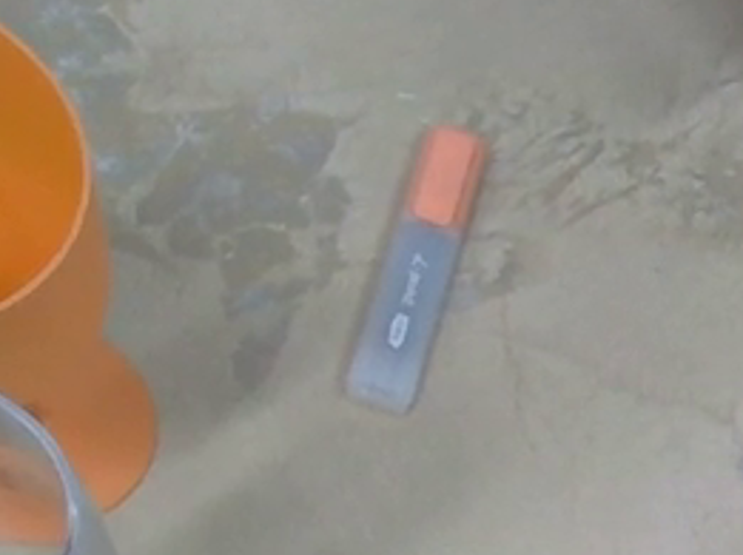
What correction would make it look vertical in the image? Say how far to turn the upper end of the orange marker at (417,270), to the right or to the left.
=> Turn it 17 degrees to the left
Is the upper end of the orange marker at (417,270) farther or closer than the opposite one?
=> Farther
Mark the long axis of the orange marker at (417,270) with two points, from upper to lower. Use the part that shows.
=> (459,128) and (377,406)
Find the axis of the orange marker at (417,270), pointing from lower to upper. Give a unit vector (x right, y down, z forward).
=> [0.30, -0.88, 0.38]
